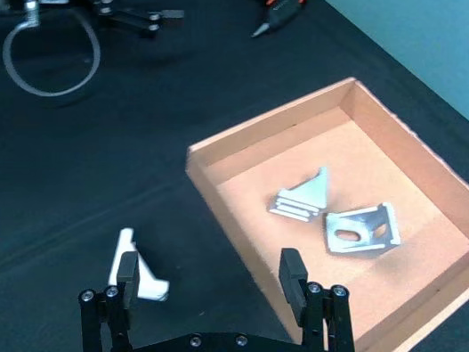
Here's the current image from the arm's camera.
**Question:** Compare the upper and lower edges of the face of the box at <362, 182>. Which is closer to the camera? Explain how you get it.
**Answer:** Normal (right, down, forward): x=0.22, y=-0.48, z=-0.85
Result: the lower edge

